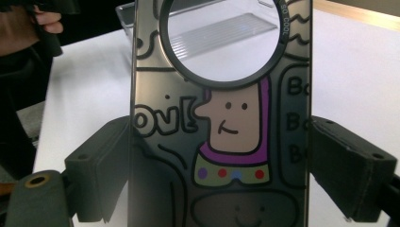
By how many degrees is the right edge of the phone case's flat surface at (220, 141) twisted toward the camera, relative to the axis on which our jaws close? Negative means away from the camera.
2
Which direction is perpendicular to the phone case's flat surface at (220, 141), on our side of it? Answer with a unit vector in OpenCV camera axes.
[-0.02, -0.02, -1.00]
